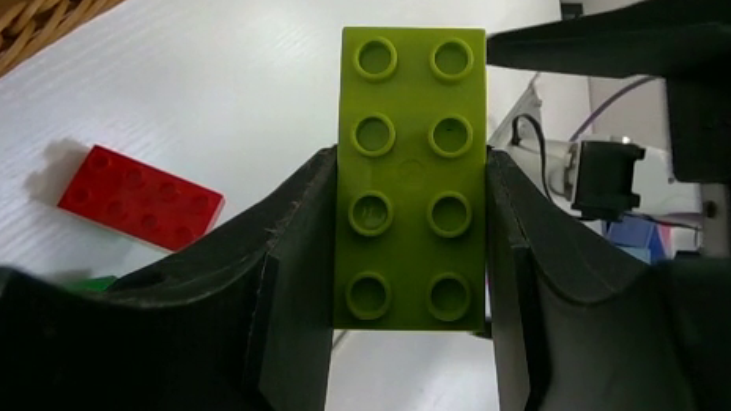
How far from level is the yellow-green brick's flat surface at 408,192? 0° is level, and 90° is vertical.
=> 59 degrees
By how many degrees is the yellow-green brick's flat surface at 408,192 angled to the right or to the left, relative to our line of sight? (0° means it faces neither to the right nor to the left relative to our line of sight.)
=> 0 degrees
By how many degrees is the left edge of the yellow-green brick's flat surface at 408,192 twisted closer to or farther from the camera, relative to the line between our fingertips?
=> 3 degrees closer
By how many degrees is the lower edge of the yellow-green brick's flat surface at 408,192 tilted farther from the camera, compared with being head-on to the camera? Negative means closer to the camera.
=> -1
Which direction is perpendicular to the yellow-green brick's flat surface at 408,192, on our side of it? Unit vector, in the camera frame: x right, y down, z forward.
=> x=-0.06, y=0.00, z=-1.00
